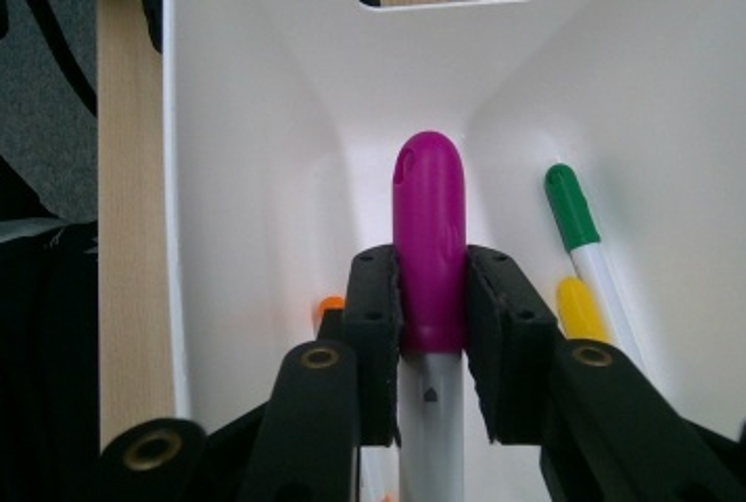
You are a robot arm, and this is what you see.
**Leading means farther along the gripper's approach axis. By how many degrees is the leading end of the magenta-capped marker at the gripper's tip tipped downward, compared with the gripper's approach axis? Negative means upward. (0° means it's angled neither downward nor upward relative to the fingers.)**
-55

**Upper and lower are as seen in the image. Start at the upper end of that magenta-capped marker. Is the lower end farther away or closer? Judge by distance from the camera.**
Closer.

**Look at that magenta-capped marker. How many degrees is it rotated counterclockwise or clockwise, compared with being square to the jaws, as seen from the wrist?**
0 degrees.

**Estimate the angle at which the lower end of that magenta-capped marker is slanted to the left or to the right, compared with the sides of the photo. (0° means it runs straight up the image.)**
Right by 1 degree.

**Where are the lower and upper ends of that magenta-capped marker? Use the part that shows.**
<432, 352> and <428, 132>

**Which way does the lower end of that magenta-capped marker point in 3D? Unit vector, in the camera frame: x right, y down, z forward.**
[-0.02, 0.96, -0.29]

